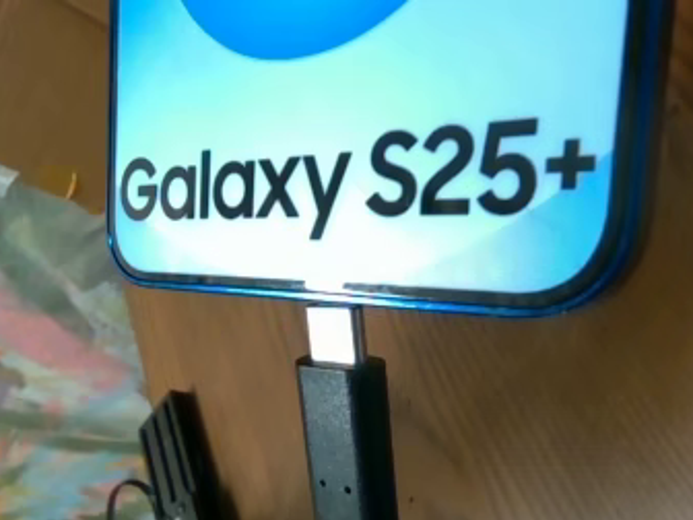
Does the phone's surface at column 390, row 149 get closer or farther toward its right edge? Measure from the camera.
Closer.
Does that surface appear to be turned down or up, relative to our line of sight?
Up.
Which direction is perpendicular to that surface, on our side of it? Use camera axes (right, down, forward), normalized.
[-0.58, -0.11, -0.81]
